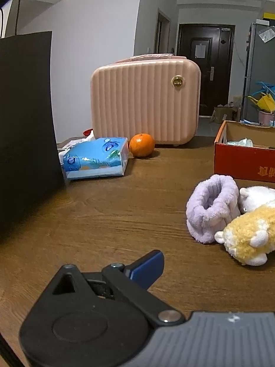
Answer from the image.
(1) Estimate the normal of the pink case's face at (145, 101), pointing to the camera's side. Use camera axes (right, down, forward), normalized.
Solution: (-0.30, 0.46, -0.84)
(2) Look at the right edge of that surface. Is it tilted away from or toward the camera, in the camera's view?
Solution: Toward
